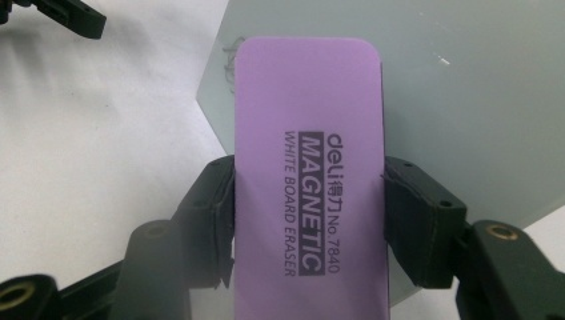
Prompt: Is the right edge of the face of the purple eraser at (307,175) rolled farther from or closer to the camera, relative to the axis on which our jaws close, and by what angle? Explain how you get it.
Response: Normal (right, down, forward): (-0.02, -0.04, -1.00)
Line between the fingertips: (1.00, 0.01, 0.01)
Result: closer to the camera by 2 degrees

